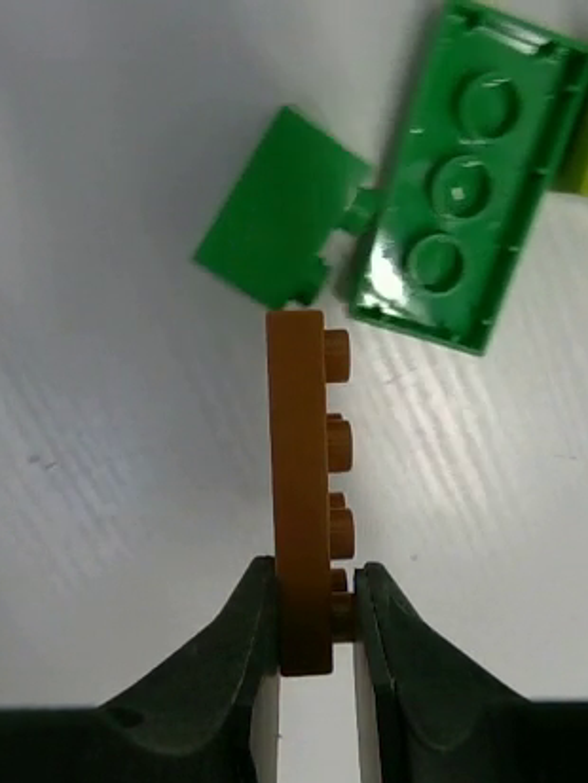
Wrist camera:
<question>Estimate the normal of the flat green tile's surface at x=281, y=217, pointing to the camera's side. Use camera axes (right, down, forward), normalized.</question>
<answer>[0.03, 0.28, -0.96]</answer>
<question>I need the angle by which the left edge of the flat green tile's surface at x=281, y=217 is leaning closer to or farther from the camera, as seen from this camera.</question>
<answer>1° closer</answer>
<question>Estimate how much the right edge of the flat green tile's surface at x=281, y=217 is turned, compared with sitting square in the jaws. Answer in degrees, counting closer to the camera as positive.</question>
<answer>-4</answer>
